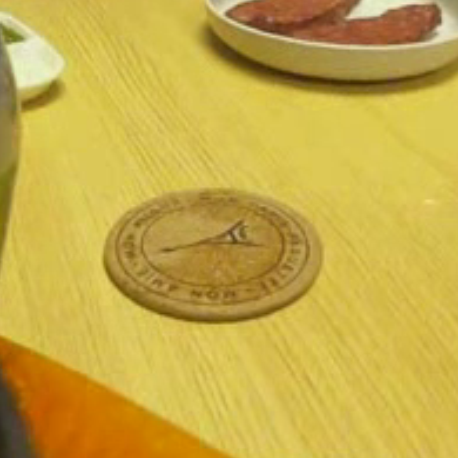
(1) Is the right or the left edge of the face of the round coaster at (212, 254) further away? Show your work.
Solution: Normal (right, down, forward): (0.14, -0.79, -0.59)
Result: the right edge
